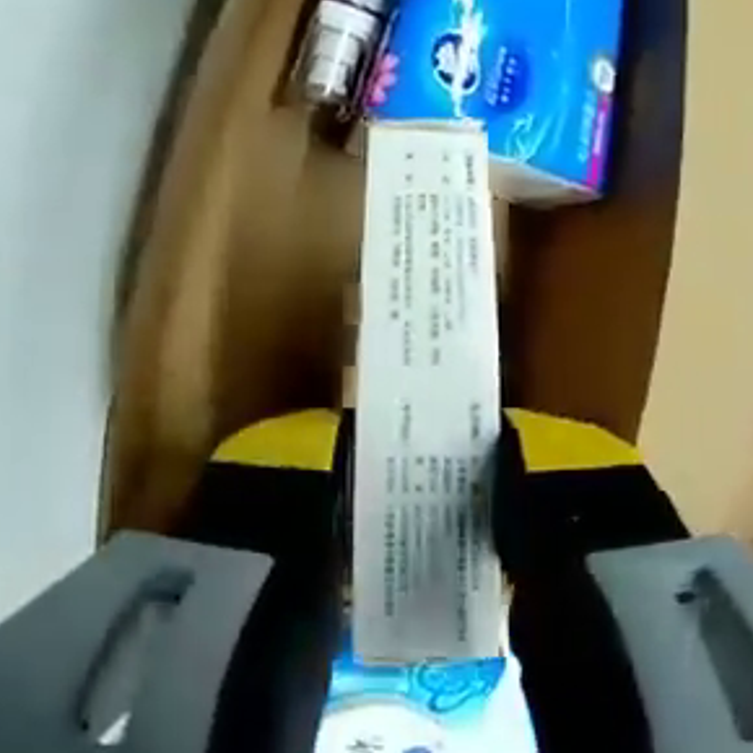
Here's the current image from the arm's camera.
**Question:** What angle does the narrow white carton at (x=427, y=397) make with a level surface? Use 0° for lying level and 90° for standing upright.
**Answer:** 22 deg

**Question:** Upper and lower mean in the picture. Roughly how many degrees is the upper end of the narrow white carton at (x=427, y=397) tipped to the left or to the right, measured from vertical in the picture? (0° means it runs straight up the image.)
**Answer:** To the right by 1 deg

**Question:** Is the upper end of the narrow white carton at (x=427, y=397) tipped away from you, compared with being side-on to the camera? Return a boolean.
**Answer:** True

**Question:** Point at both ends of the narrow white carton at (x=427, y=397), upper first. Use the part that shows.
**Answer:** (x=429, y=125) and (x=421, y=662)

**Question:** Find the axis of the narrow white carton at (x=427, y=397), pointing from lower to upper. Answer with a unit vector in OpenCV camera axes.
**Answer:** (0.05, -0.98, 0.21)

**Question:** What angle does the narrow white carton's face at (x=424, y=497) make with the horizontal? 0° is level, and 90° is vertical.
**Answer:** 28 deg

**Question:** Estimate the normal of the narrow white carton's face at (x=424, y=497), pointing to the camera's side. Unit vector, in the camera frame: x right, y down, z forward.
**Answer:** (0.02, -0.25, -0.97)

